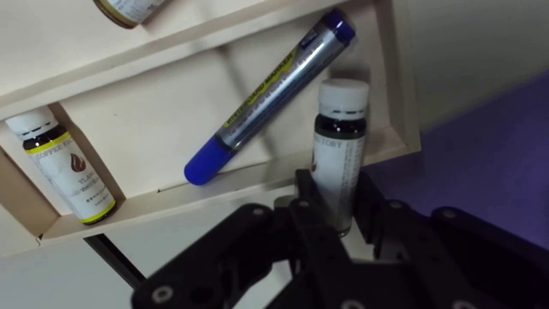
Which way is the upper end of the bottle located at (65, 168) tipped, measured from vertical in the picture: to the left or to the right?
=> To the left.
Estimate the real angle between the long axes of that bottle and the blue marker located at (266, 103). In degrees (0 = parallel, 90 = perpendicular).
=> 63 degrees.
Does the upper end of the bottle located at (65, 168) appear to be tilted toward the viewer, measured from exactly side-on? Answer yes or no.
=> Yes.
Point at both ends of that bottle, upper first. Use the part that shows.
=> (24, 112) and (103, 219)
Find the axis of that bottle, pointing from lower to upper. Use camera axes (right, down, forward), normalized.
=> (-0.33, -0.85, -0.42)
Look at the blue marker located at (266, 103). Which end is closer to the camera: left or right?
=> The right end.
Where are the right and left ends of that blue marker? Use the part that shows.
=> (349, 21) and (187, 180)
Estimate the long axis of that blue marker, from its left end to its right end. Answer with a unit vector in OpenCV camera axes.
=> (0.70, -0.61, -0.38)
